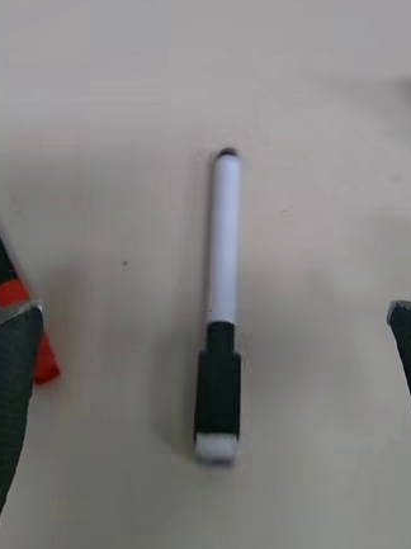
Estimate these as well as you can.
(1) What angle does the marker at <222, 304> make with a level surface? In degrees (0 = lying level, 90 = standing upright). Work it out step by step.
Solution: Ends: upper <228, 148>; lower <216, 464>
Axis, lower to upper (right, down, forward): (0.05, -0.84, 0.53)
Up: (0.04, -0.47, -0.88)
Result: 4°.
